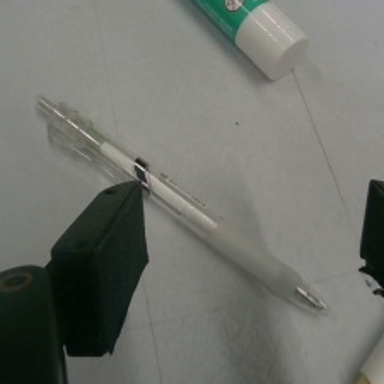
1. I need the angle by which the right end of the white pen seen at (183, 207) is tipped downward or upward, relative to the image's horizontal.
Downward by 36 degrees
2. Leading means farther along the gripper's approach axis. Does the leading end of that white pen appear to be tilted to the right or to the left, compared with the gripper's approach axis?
To the left
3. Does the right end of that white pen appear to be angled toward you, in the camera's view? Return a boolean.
True
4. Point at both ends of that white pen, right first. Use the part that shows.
(324, 308) and (36, 102)
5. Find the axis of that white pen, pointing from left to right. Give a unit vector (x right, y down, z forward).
[0.79, 0.56, -0.24]
